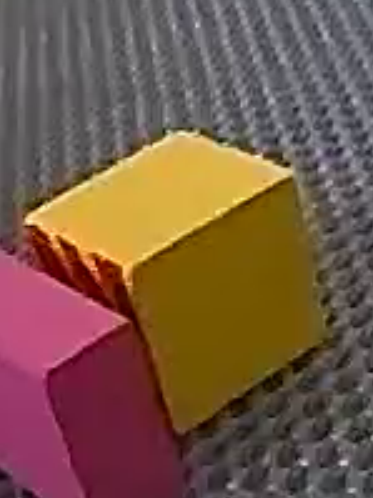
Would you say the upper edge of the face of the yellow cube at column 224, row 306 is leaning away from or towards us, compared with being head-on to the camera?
Towards us

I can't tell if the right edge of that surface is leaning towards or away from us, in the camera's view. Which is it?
Away from us

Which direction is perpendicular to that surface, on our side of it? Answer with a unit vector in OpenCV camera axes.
(0.53, 0.19, -0.83)

